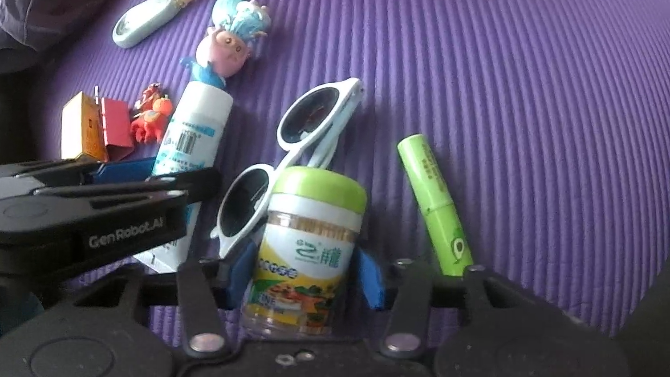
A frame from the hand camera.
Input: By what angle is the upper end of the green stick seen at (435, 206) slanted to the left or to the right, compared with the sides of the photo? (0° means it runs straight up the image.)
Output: Left by 21 degrees
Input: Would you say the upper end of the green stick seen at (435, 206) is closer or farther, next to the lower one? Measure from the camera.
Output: Farther
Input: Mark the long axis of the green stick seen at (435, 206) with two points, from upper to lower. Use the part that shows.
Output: (407, 136) and (460, 277)
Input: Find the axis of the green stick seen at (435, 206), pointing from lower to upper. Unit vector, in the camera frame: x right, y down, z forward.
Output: (-0.29, -0.91, 0.29)
